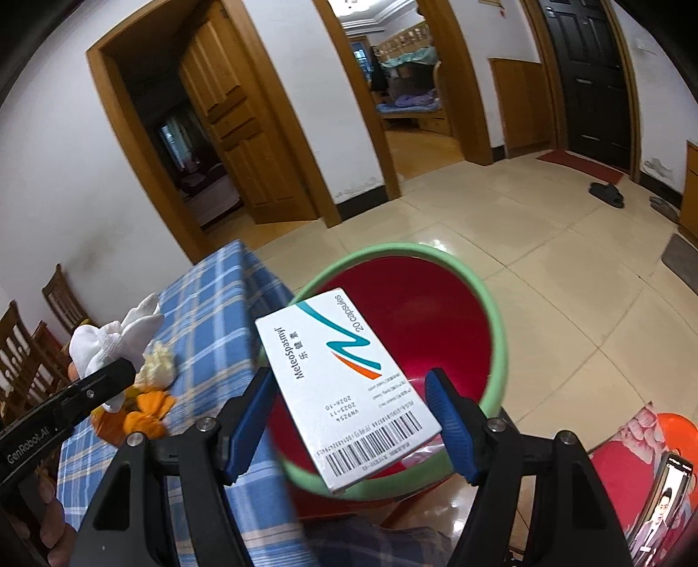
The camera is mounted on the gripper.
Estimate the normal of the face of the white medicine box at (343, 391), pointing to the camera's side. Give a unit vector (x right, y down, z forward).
[-0.03, -0.73, -0.69]
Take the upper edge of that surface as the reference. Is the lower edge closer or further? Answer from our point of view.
Closer
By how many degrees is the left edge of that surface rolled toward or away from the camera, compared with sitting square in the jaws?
Away by 2°
